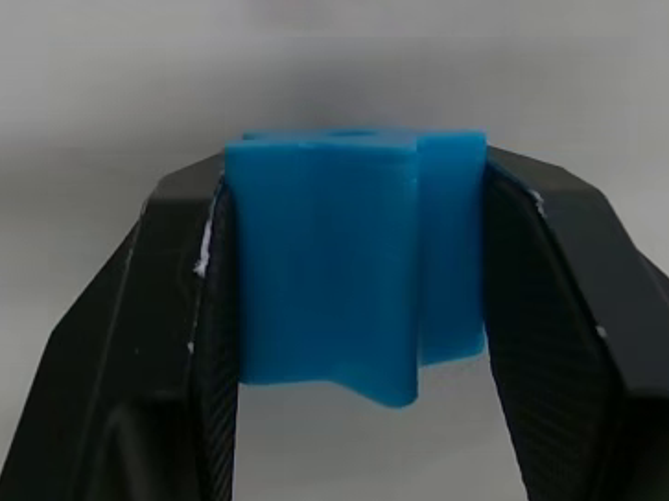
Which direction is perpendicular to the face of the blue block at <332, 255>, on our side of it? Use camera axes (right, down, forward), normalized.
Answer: (-0.18, 0.26, -0.95)
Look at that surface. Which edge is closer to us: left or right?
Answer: Right
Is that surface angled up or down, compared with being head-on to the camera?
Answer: Down
